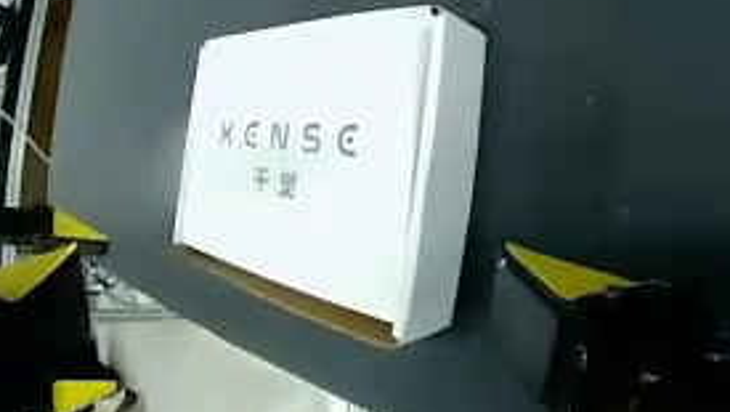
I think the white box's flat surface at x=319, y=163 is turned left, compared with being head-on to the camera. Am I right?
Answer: Yep.
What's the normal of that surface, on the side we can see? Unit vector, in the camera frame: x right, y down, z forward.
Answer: (-0.67, -0.02, -0.74)
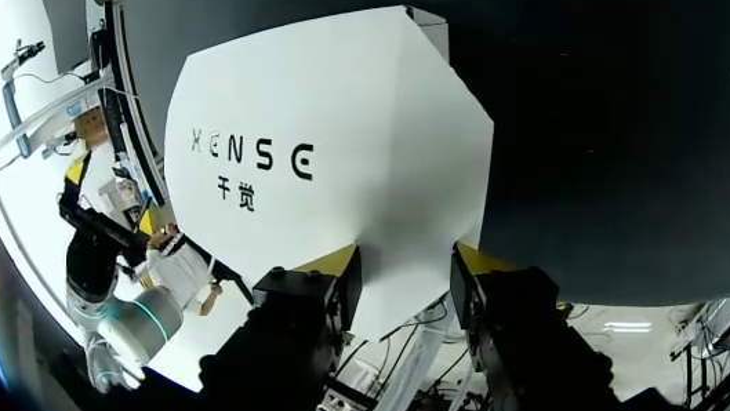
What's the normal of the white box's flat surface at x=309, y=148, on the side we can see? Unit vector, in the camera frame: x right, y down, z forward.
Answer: (-0.49, 0.23, -0.84)
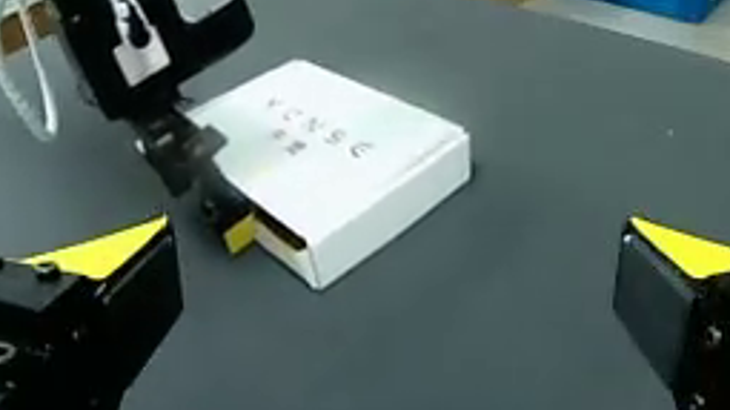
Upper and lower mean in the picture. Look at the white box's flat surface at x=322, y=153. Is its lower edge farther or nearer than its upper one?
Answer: Nearer.
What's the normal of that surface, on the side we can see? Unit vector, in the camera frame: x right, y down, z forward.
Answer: (-0.18, -0.74, -0.65)
